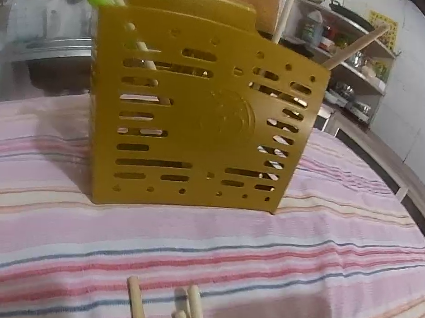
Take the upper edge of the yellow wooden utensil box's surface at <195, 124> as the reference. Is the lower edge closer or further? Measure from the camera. Further.
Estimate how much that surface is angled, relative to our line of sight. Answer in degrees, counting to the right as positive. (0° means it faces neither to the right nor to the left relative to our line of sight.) 20
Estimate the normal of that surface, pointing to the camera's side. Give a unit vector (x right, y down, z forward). x=0.35, y=0.48, z=-0.80
